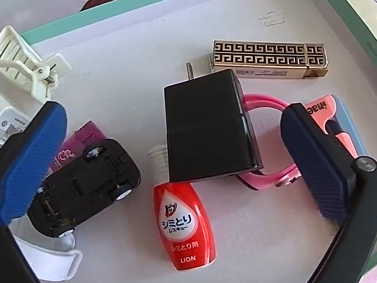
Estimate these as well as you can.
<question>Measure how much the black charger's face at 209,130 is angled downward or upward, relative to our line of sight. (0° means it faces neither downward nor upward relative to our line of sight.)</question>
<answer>12° up</answer>
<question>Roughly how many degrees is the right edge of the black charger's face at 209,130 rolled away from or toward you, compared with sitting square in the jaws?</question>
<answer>22° toward</answer>
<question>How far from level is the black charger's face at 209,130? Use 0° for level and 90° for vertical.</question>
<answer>16°</answer>
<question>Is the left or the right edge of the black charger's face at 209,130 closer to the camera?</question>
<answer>Right</answer>
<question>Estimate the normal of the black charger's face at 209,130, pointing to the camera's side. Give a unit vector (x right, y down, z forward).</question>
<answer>[-0.31, -0.17, -0.93]</answer>
